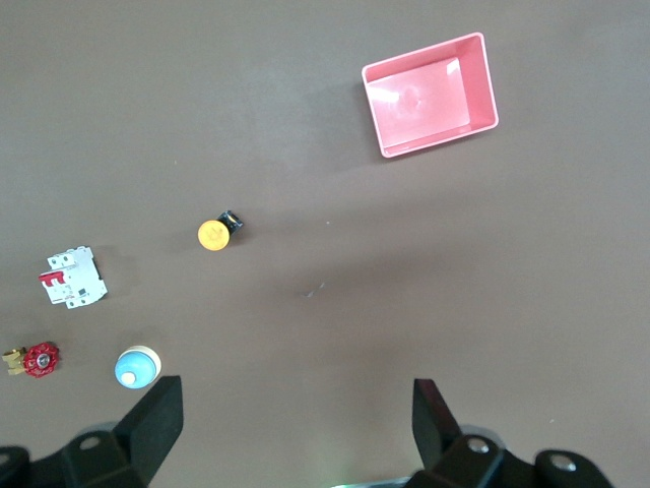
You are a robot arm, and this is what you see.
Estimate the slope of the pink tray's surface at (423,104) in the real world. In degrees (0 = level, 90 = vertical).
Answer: 1°
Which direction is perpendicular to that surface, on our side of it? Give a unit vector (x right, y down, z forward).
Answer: [0.00, 0.24, -0.97]
